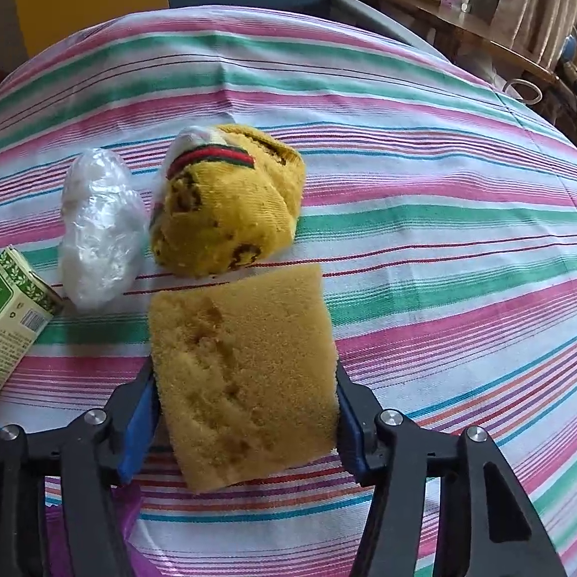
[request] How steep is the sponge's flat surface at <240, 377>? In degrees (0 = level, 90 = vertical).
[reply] 9°
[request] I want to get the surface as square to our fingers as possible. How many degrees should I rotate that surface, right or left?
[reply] turn it 7° right
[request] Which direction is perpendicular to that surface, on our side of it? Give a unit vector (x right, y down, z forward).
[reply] [0.04, -0.25, -0.97]
